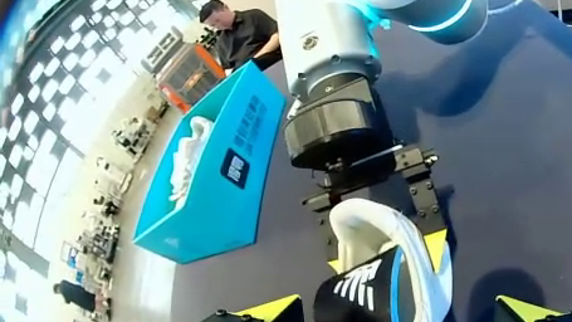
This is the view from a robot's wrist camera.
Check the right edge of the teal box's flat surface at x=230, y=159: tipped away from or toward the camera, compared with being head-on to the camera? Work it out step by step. Normal (right, down, forward): (0.75, -0.33, -0.58)
Result: away from the camera
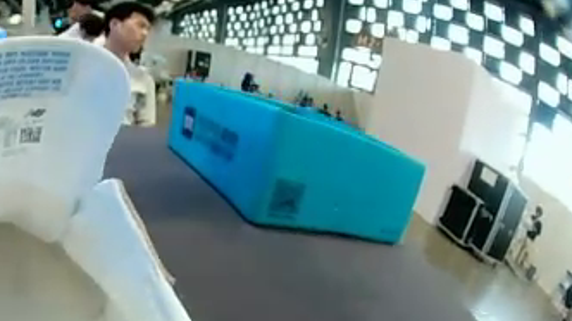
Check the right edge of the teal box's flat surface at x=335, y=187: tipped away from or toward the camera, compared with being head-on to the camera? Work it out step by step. Normal (right, down, forward): (0.53, 0.31, -0.79)
Result: away from the camera
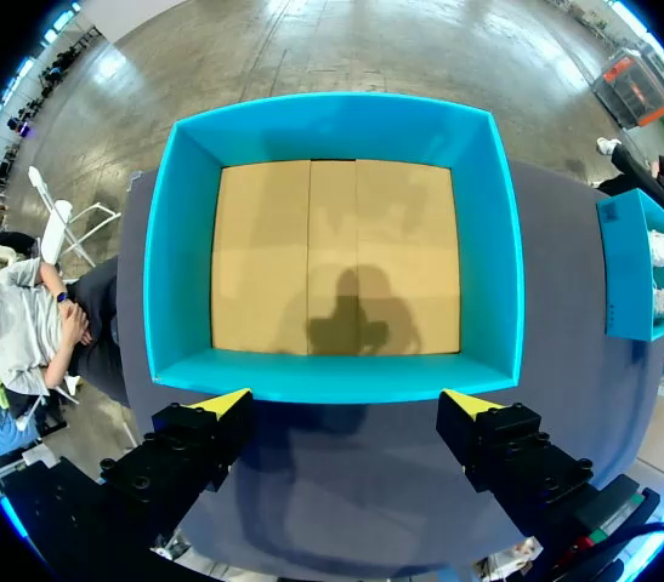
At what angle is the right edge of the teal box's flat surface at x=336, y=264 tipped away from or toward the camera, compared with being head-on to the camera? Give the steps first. Normal (right, down, forward): (-0.05, -0.02, -1.00)
Result: 2° toward the camera
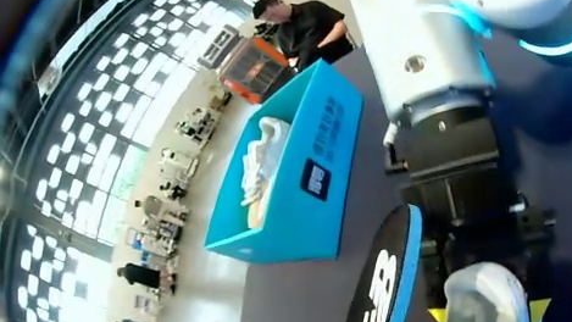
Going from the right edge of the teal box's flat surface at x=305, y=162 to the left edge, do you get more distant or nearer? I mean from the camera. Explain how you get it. Normal (right, down, forward): (0.56, -0.31, -0.77)
Result: nearer
